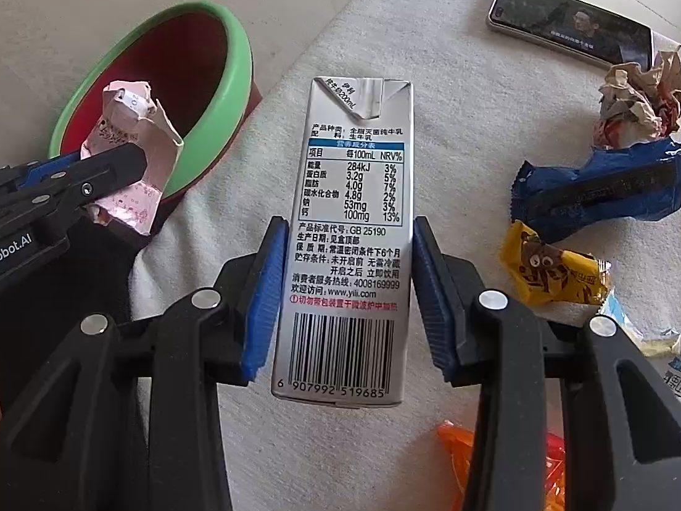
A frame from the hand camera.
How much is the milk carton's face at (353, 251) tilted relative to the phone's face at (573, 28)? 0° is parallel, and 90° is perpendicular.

9 deg

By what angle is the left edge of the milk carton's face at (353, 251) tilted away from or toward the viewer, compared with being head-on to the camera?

2 deg away from the viewer

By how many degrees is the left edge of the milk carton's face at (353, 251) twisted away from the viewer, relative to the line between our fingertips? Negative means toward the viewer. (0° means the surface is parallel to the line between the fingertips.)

4

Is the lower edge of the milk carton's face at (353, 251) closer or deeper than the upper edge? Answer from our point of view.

closer

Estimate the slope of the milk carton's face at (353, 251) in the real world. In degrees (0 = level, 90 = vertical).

10 deg

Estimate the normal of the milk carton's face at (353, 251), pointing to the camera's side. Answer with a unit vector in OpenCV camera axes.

x=-0.07, y=-0.17, z=-0.98

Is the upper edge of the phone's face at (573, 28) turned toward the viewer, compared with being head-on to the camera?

no

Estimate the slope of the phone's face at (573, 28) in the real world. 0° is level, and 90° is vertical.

2 deg

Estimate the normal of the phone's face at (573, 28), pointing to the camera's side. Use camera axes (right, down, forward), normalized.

x=-0.22, y=-0.22, z=-0.95

